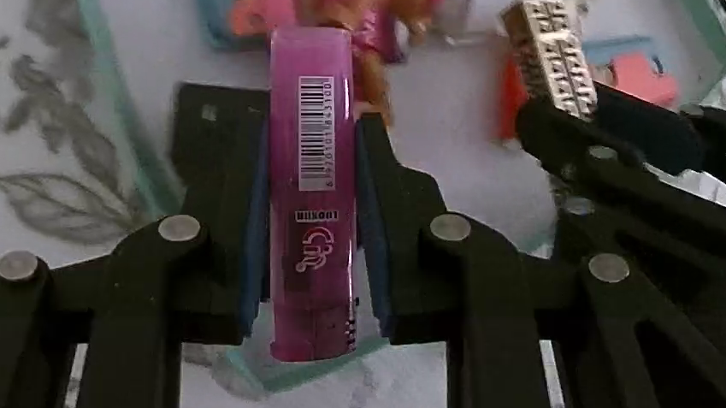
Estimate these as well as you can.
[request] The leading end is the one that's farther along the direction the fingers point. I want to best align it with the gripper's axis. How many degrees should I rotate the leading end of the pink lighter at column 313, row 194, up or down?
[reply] Turn it down by 58 degrees
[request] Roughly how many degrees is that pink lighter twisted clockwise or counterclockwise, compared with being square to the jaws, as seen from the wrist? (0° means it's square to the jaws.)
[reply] 0 degrees
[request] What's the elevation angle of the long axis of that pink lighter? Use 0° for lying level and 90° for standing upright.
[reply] 9 degrees
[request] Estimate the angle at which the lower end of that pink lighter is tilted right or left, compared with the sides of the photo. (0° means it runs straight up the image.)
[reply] 0 degrees
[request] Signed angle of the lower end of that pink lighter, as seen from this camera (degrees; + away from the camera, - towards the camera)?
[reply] 5
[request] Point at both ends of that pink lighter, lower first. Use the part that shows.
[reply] column 314, row 361 and column 312, row 25
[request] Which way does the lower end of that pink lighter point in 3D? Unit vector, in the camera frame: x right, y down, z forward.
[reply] [0.01, 0.99, 0.10]
